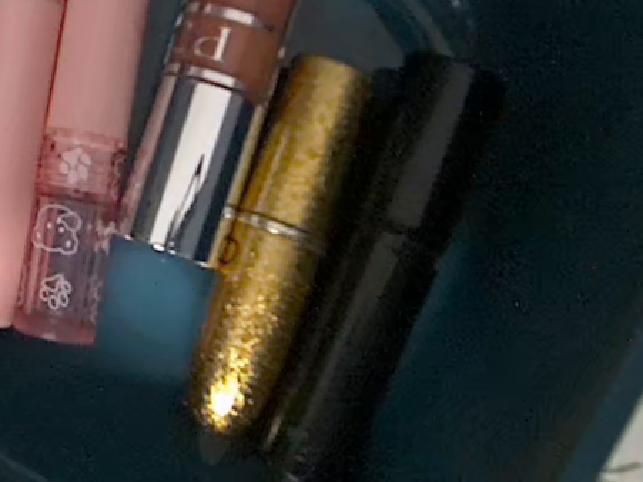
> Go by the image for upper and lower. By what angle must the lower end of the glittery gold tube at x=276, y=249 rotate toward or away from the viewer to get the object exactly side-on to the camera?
Turn it 3 degrees away from the viewer.
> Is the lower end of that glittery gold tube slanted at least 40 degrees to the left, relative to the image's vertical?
No.
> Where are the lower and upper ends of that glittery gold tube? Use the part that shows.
x=217, y=437 and x=335, y=60
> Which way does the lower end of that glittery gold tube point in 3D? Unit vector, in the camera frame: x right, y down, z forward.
(-0.31, 0.95, -0.06)
